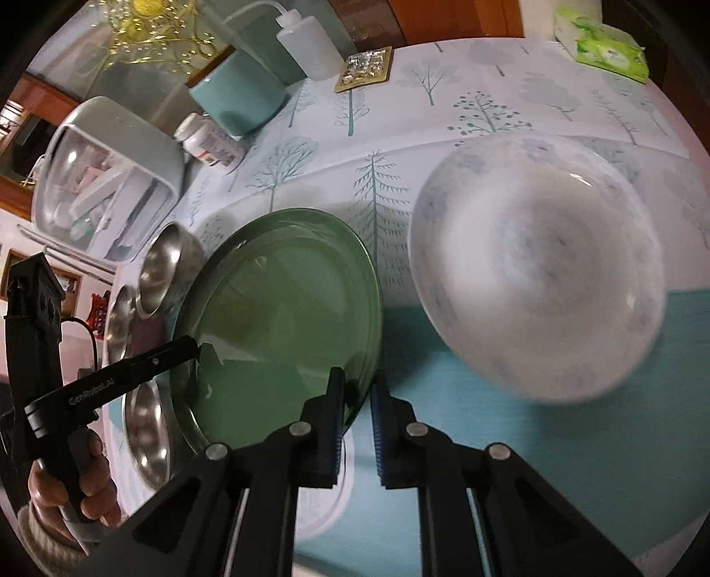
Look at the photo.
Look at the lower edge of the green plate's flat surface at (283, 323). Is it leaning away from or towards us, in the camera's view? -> Towards.
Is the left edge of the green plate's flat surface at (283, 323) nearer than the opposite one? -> No.
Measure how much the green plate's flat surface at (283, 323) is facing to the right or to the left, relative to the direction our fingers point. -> Left by 30 degrees.
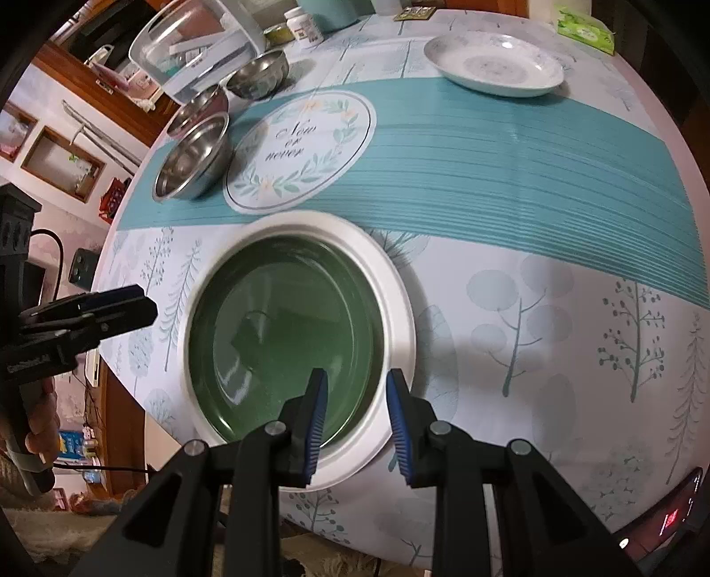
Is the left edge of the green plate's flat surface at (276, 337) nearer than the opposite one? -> No.
